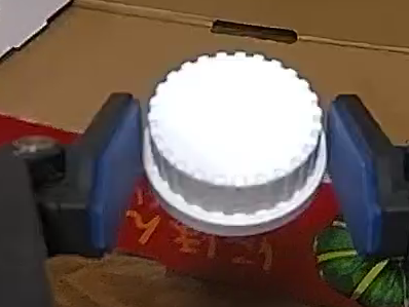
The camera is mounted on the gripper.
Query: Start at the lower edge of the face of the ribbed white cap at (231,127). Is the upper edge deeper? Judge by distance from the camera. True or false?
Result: True.
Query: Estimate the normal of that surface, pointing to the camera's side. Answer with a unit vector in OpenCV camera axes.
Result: (-0.01, -0.64, -0.77)
